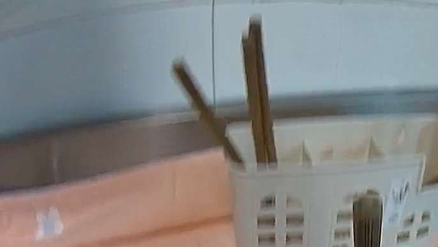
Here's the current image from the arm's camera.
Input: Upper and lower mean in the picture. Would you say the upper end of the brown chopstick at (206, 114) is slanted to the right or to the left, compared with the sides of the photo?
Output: Left
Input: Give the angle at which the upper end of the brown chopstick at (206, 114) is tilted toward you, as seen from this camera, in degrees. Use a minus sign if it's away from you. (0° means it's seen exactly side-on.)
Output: 41
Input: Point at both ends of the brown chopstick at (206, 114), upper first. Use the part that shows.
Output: (174, 61) and (240, 165)
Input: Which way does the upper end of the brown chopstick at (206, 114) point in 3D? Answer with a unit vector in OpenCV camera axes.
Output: (-0.40, -0.63, -0.67)
